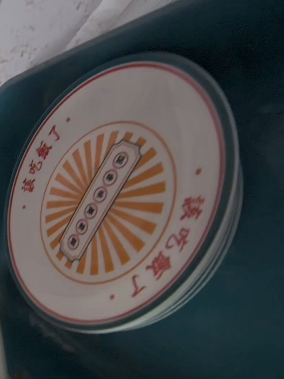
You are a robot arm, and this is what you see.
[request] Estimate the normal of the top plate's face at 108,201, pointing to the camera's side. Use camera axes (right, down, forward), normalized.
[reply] (-0.47, -0.30, -0.83)
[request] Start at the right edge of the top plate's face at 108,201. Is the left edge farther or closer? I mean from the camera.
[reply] farther
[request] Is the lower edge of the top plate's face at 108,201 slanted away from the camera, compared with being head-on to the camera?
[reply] no
